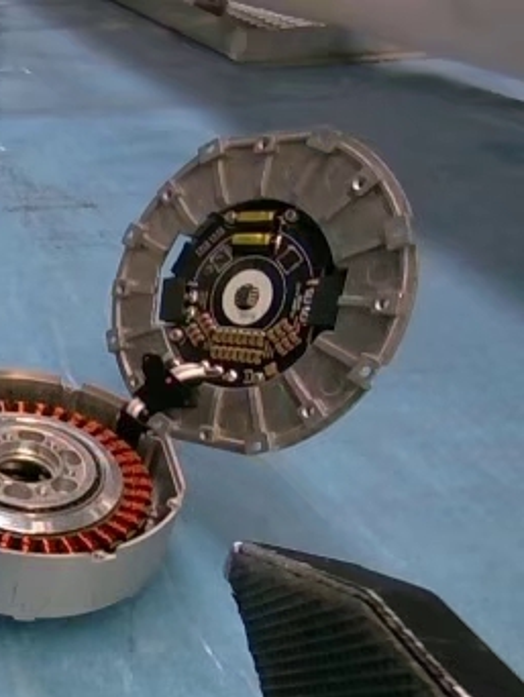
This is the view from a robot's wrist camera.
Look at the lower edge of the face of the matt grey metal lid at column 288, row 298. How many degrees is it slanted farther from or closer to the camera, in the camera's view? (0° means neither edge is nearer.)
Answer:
8 deg closer.
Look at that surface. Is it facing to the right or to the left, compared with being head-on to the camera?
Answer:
Left.
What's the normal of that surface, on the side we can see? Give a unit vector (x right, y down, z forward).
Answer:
(-0.50, -0.08, -0.86)
